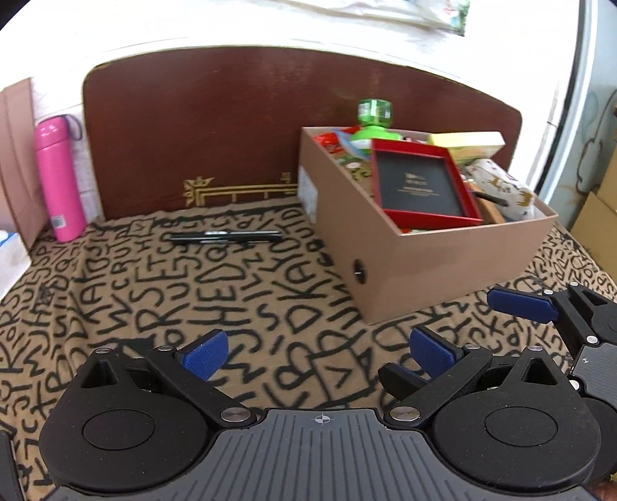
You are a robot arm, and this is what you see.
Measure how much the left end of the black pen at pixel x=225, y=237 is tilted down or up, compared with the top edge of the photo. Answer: down by 2°
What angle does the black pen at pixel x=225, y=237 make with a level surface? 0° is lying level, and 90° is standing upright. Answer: 0°
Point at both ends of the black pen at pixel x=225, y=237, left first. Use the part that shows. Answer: x=168, y=239 and x=282, y=235
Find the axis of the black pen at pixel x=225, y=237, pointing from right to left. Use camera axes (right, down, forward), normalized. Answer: x=-0.99, y=0.02, z=-0.16
